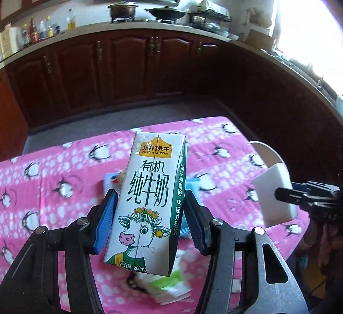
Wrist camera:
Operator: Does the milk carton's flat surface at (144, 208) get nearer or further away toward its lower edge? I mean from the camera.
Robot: Nearer.
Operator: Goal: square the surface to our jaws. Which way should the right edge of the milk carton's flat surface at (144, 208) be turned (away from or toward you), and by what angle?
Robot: Turn it 6 deg away from me.
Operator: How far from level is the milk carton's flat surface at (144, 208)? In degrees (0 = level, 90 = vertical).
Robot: 11 deg.
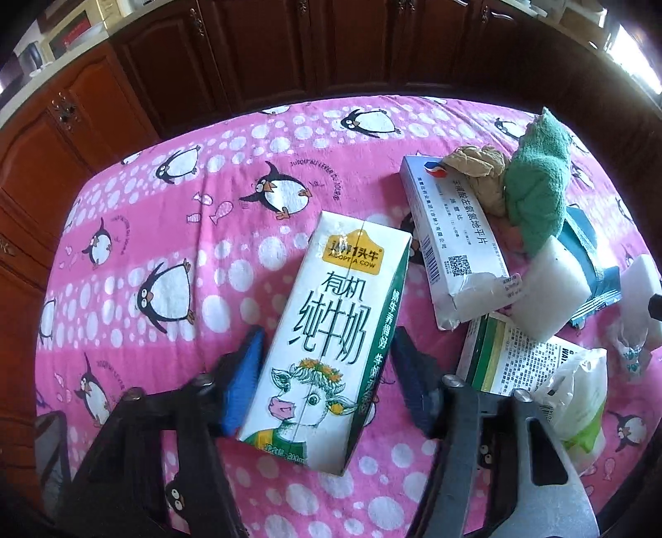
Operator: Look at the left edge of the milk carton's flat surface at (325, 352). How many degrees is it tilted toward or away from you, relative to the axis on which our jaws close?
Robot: 2 deg away from me.
